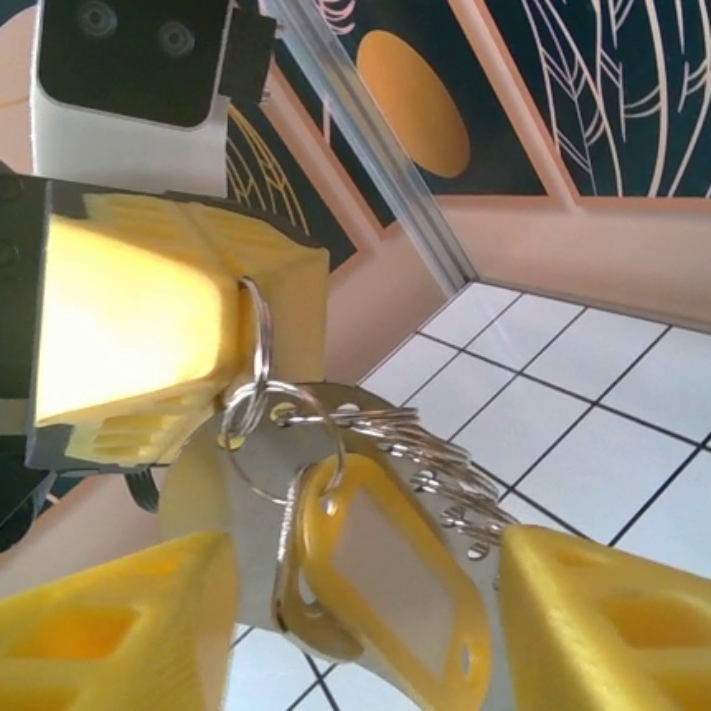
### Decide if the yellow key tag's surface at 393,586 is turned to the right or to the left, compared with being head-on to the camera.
right

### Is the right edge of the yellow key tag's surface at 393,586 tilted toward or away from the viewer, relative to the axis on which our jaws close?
away

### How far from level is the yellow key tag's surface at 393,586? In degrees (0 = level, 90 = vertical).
82 deg

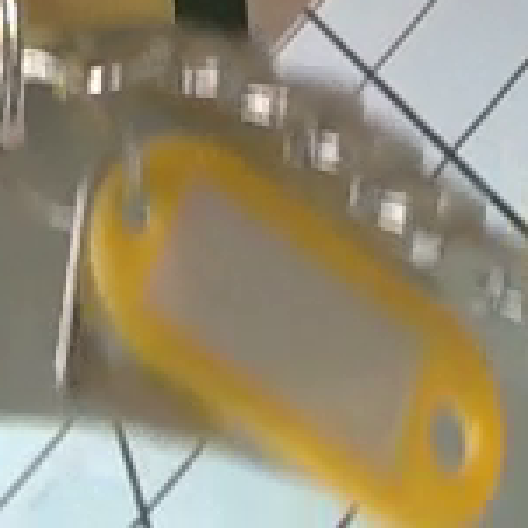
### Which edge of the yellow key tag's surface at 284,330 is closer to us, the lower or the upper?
upper

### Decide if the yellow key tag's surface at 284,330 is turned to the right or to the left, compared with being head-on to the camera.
right

